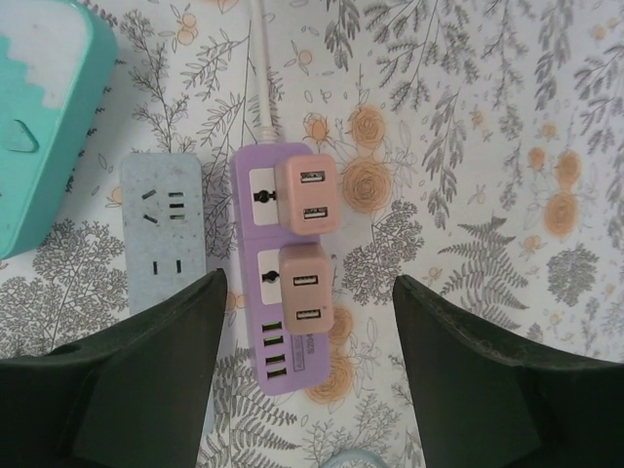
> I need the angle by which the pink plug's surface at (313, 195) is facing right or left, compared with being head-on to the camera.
15 deg right
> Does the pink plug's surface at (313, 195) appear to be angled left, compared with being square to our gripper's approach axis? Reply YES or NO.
NO
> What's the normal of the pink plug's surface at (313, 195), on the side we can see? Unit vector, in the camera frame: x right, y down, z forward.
x=0.25, y=0.11, z=-0.96
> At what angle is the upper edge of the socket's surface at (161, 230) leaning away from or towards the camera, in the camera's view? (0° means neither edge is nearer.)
5 deg towards the camera
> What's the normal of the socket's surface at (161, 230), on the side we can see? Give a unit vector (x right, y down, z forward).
x=0.30, y=0.10, z=-0.95
